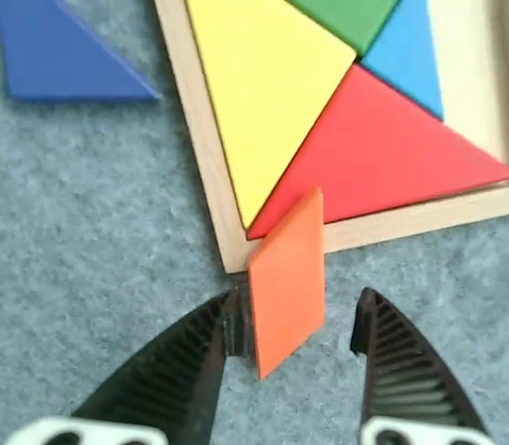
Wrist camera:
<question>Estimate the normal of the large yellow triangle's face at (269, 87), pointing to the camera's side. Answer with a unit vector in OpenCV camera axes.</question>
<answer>[-0.01, 0.18, -0.98]</answer>
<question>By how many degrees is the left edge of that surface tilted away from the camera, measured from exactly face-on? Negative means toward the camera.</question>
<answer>-2</answer>
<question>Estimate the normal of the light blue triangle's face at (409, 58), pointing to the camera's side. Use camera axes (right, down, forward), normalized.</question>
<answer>[0.01, 0.18, -0.98]</answer>
